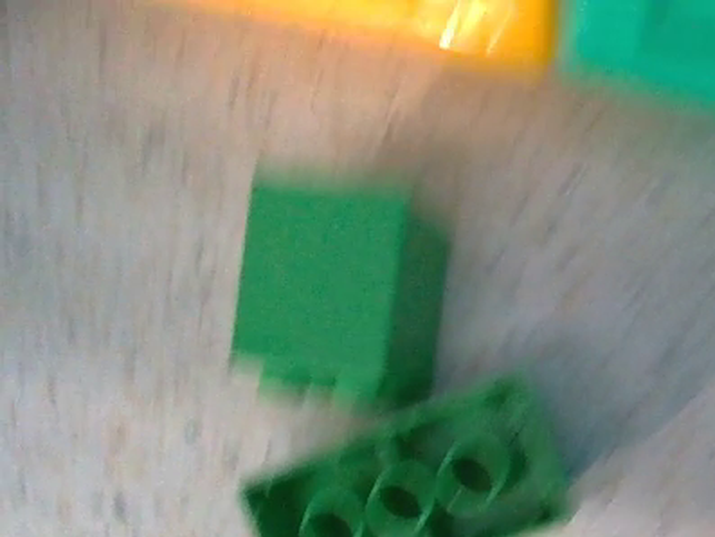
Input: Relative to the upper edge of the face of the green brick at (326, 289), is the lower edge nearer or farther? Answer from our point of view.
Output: Nearer.
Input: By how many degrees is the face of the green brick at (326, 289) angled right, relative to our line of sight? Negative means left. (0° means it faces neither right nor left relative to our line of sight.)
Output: -25
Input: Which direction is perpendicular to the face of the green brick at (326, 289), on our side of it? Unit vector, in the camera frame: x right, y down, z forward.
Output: [-0.37, -0.22, -0.90]
